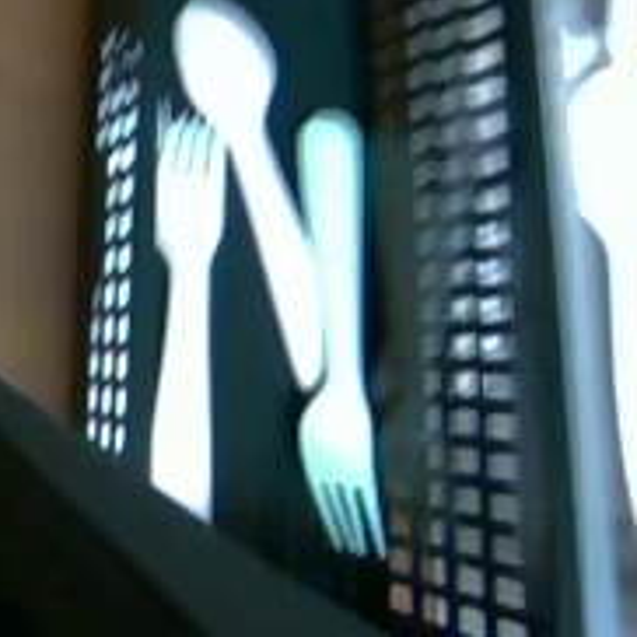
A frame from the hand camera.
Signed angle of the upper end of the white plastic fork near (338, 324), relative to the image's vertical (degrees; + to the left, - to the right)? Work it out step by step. Ends: upper (333, 110); lower (344, 554)
Result: 1
